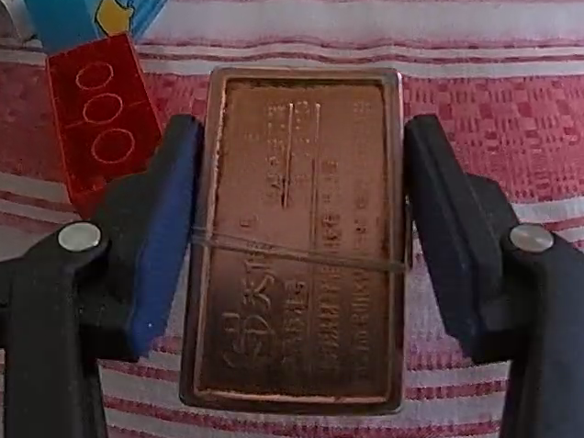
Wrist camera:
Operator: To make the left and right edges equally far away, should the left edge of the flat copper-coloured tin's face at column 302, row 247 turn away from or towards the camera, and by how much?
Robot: turn it towards the camera by 3 degrees
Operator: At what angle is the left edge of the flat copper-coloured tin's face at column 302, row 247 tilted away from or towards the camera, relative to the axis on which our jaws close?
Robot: away by 4 degrees
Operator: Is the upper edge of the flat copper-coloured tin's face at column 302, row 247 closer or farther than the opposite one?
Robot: farther
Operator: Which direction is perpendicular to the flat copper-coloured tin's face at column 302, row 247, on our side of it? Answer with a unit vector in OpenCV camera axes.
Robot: [-0.07, -0.28, -0.96]
